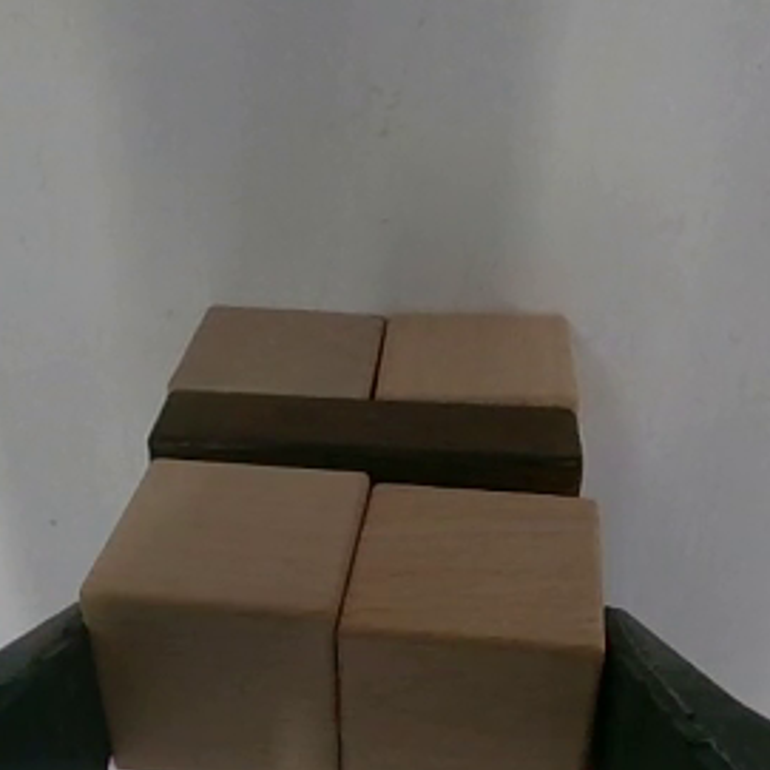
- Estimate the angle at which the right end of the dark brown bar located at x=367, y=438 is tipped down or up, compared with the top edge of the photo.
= 4° down
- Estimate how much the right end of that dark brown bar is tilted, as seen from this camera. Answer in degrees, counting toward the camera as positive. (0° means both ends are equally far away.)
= 6
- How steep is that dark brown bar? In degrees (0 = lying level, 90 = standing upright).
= 2°
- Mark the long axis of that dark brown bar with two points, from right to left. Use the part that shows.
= x=583, y=454 and x=150, y=422
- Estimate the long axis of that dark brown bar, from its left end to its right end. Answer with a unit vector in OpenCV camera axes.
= [0.99, 0.07, -0.08]
